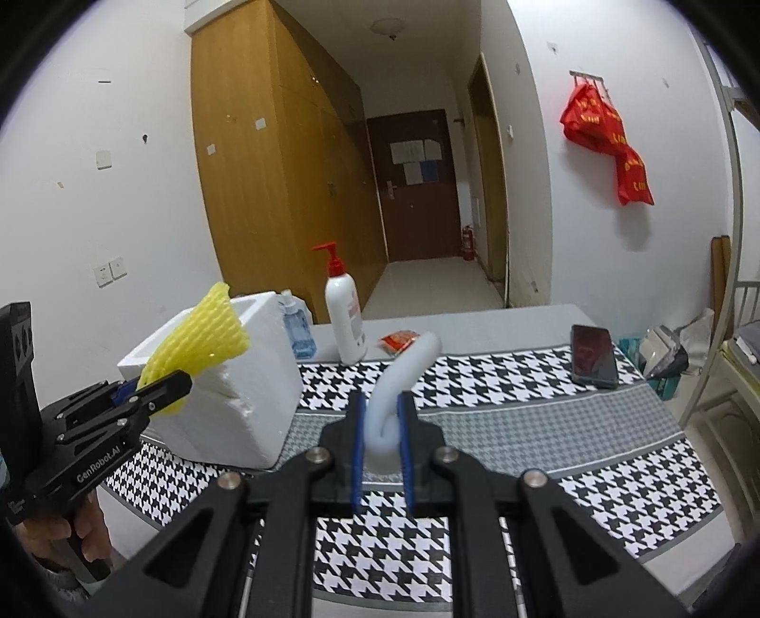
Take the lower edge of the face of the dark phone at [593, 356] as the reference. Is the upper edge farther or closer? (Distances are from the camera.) Farther.
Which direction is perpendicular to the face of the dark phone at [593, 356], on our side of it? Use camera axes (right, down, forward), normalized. x=-0.17, y=-0.90, z=-0.40
